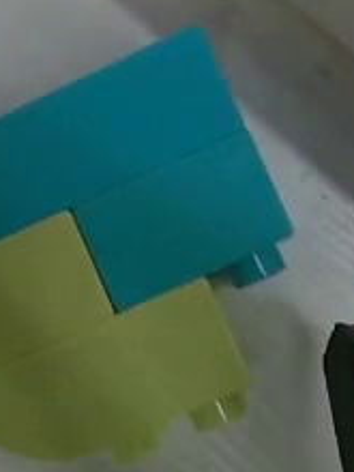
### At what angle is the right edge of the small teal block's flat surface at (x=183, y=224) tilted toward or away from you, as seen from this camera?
toward by 4°

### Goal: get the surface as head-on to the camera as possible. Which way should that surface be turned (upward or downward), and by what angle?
turn it down by 2°

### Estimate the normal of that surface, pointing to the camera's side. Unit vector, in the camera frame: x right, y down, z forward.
(-0.07, -0.01, -1.00)

